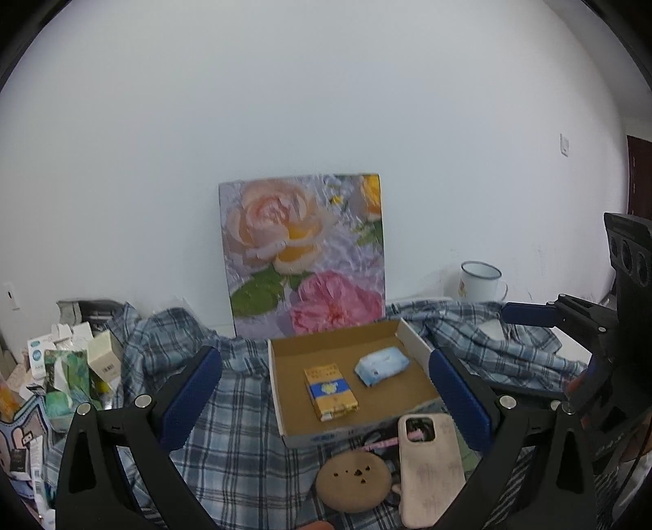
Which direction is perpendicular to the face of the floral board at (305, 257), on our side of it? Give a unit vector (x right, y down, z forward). [0.17, 0.11, -0.98]
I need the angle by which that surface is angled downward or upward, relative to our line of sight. 5° down.
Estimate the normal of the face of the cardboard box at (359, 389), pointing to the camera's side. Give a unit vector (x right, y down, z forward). [0.00, -0.92, -0.40]
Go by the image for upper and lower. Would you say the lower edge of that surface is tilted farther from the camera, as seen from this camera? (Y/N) N
